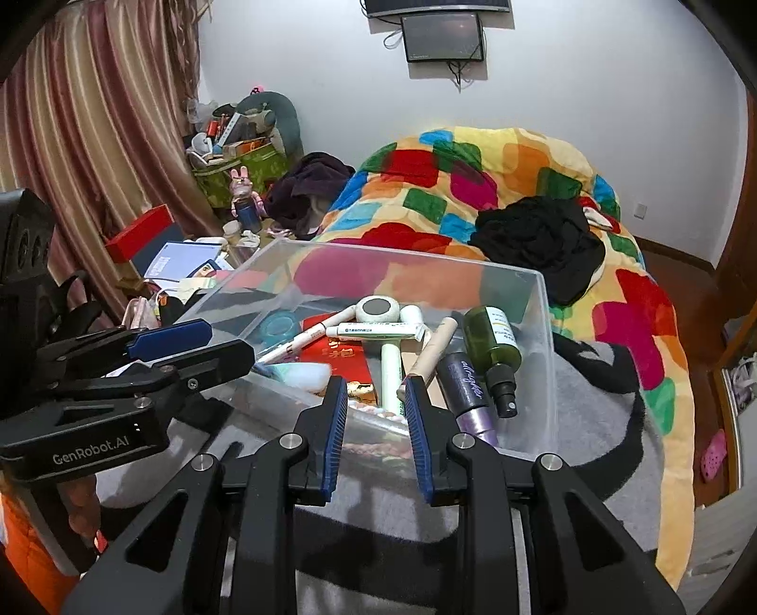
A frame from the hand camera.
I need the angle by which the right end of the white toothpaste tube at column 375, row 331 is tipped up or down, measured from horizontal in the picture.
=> 1° up.
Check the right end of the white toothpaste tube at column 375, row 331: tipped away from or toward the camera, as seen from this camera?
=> Toward.
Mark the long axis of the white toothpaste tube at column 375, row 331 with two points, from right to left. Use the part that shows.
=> column 424, row 330 and column 326, row 331
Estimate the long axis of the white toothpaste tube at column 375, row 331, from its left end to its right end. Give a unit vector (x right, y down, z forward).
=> (0.99, -0.02, -0.16)
